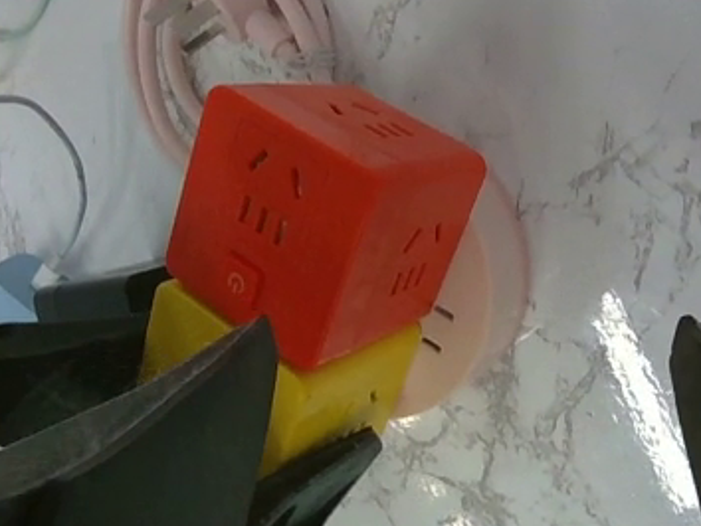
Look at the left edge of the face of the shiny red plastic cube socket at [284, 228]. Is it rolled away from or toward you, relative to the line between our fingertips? Away from me.
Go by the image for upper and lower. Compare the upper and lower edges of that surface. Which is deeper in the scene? The lower edge.
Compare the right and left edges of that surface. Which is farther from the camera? The left edge.
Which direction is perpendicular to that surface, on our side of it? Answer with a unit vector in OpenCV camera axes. [-0.59, 0.16, -0.79]
